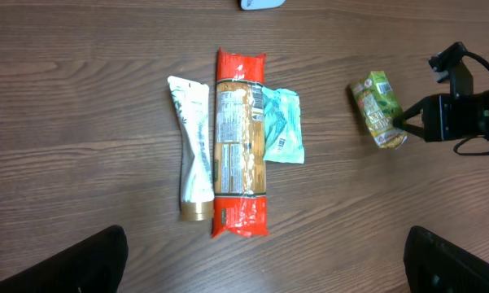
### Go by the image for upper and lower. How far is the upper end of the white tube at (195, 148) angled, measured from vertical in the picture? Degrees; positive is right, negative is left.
-3

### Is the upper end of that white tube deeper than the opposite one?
yes

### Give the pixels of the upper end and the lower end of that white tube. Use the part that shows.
(192, 76) and (198, 220)

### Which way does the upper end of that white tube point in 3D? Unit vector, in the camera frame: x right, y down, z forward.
(-0.07, -0.98, 0.16)

